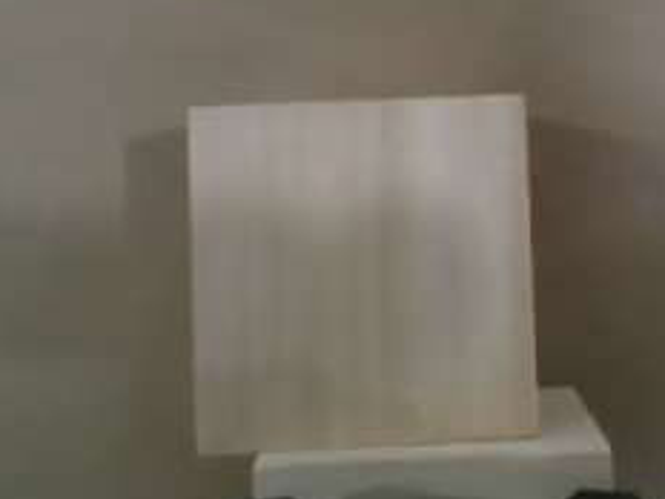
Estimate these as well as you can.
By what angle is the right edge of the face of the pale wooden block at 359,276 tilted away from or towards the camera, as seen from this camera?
towards by 4 degrees
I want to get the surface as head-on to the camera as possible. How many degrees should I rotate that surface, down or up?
turn it down by 1 degree
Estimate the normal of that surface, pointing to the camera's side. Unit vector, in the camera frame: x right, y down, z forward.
x=-0.08, y=-0.04, z=-1.00
